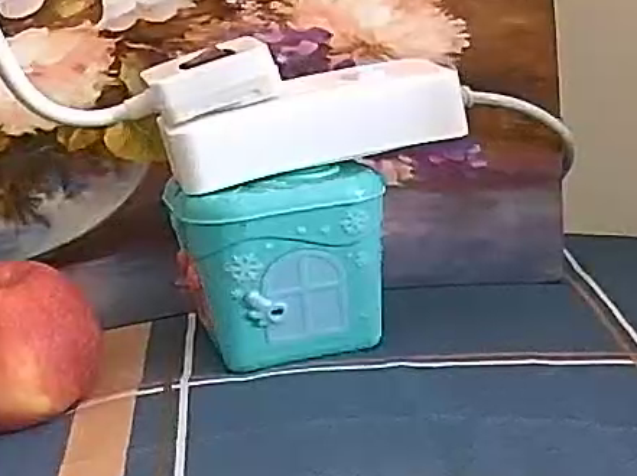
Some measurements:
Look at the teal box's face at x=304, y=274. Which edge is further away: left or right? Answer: the right edge
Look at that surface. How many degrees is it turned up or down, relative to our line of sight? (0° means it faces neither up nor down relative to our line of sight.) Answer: down by 23 degrees
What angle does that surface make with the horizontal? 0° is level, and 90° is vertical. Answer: 87 degrees
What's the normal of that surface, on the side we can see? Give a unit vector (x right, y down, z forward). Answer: (0.30, 0.34, -0.89)
